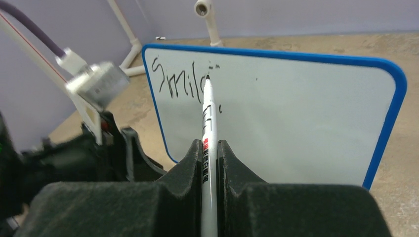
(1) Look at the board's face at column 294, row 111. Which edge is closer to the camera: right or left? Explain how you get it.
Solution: Normal (right, down, forward): [-0.59, 0.45, -0.67]
Result: right
